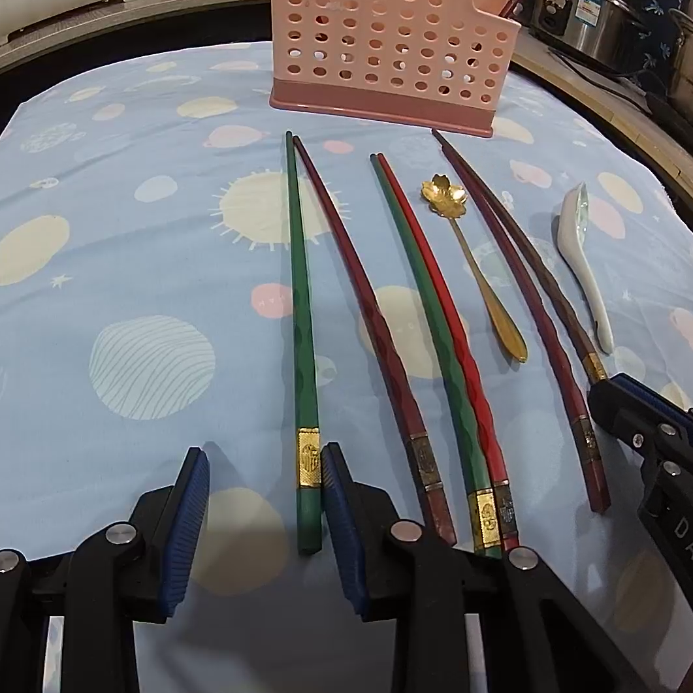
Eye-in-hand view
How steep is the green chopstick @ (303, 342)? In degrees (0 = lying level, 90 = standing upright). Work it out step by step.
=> Ends: lower (310, 554); upper (288, 132)
Axis, upper to lower (right, down, forward): [0.10, 0.84, -0.54]
Up: [0.15, -0.54, -0.83]
Result: 0°
